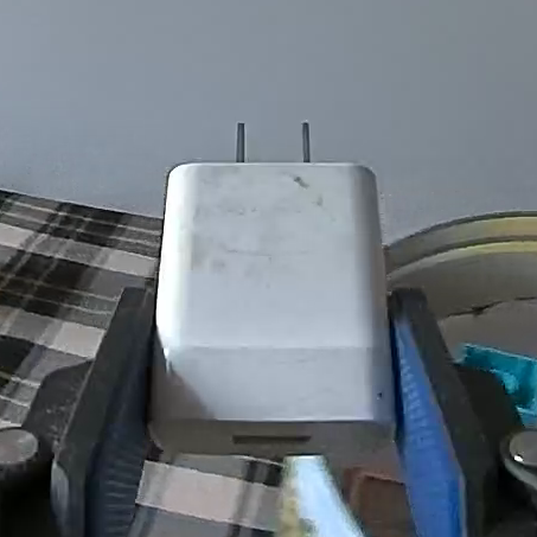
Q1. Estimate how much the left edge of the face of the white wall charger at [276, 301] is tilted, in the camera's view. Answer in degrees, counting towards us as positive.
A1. 2

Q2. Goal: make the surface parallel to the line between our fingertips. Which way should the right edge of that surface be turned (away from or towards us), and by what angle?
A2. turn it 1° towards us

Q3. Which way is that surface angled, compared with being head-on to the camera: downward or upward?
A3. up

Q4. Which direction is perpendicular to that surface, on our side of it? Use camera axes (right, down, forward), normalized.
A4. [0.02, -0.44, -0.90]

